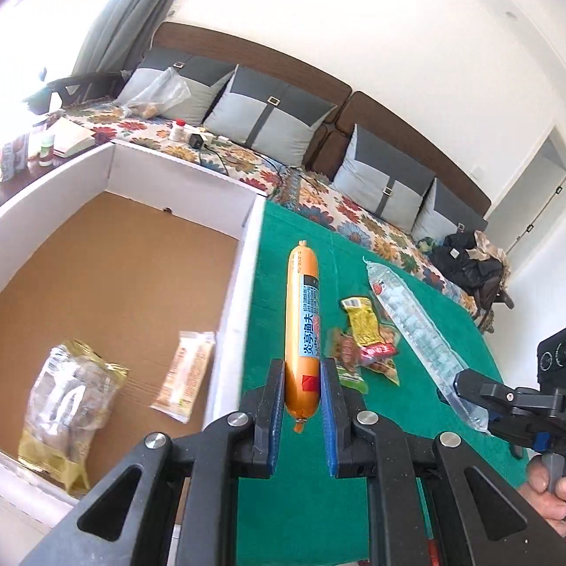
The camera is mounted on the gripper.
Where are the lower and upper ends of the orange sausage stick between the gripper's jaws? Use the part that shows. (302, 432) and (303, 240)
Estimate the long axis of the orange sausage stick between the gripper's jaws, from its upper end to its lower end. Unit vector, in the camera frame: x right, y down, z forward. x=-0.04, y=0.83, z=-0.55
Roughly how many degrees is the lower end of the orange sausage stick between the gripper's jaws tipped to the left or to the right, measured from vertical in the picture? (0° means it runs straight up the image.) 0 deg
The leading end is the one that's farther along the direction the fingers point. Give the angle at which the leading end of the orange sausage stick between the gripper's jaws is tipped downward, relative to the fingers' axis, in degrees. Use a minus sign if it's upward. -44
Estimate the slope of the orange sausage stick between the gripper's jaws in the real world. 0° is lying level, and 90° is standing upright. 15 deg
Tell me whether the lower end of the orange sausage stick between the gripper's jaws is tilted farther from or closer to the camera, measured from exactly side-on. closer
